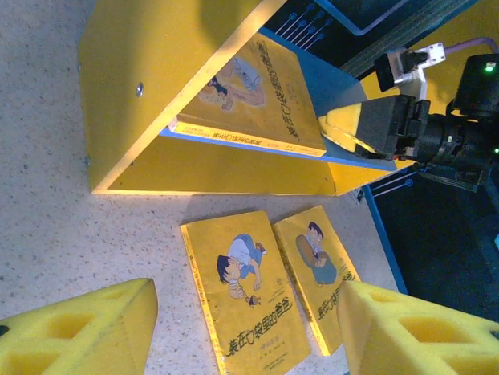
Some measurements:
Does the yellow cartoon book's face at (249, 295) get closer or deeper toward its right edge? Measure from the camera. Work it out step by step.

Normal (right, down, forward): x=0.64, y=-0.37, z=-0.67
Result: Deeper.

